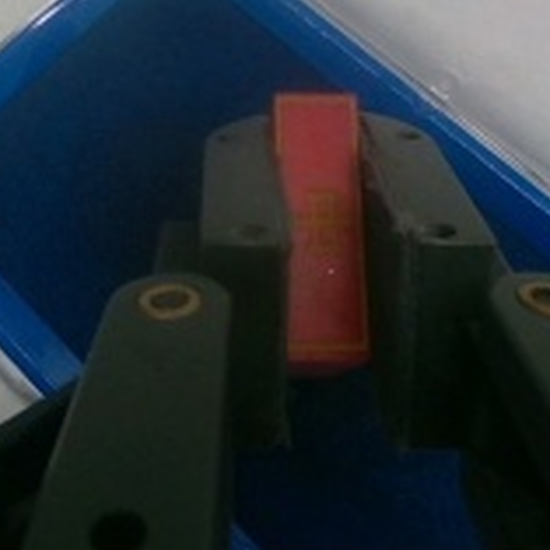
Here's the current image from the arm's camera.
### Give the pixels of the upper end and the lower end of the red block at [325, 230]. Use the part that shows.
[319, 94] and [332, 373]

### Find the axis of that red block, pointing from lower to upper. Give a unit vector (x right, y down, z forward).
[-0.01, -0.96, 0.28]

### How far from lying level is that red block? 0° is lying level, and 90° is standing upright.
7 degrees

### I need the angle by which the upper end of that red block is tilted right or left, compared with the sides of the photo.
Left by 3 degrees

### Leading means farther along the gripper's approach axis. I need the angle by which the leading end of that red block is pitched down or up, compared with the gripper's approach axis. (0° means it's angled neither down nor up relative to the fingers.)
Up by 46 degrees

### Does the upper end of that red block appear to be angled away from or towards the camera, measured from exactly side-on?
Away from the camera

